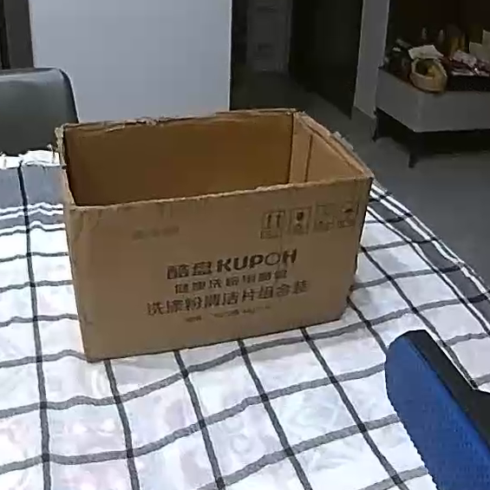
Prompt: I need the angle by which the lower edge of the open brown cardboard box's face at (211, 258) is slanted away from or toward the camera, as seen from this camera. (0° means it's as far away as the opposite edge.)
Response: Away by 38°

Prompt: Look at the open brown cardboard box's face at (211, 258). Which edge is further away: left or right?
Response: Right

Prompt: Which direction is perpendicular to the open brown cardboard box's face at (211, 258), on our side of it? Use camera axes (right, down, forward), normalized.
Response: [0.32, 0.58, -0.75]

